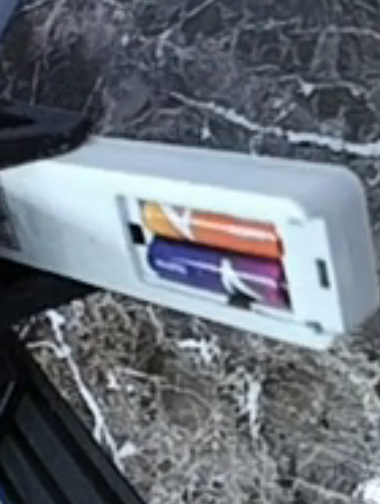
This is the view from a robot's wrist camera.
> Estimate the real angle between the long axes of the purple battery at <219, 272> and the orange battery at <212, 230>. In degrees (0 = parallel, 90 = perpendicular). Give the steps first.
Ends: left <145, 254>; right <293, 290>
Axis, right to left (right, down, forward): [-0.71, -0.16, 0.69]
Other ends: right <283, 244>; left <140, 216>
Other axis, left to right: [0.71, 0.16, -0.69]
Result: 0 deg
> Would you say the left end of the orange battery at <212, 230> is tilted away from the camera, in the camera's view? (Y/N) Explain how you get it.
Ends: left <140, 216>; right <283, 244>
Axis, right to left (right, down, forward): [-0.71, -0.16, 0.69]
Result: Y
